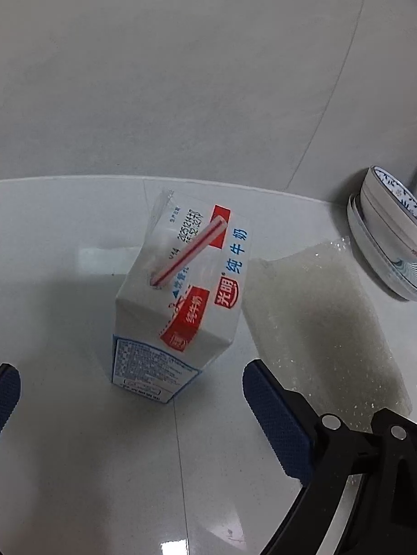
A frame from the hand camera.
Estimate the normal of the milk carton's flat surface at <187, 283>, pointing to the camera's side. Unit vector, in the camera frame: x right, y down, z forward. [0.31, -0.56, -0.77]
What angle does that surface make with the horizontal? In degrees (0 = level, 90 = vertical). 1 degree
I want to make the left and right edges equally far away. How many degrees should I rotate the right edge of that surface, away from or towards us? turn it 17 degrees towards us
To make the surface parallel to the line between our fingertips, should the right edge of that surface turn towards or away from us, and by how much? turn it 4 degrees towards us
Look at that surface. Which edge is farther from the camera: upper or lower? the upper edge
